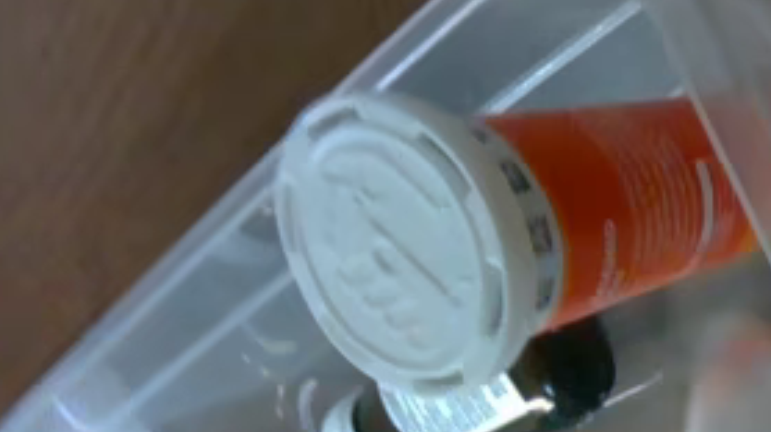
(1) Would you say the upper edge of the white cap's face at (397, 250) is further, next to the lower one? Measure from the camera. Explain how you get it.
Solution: Normal (right, down, forward): [-0.69, 0.17, -0.71]
Result: nope
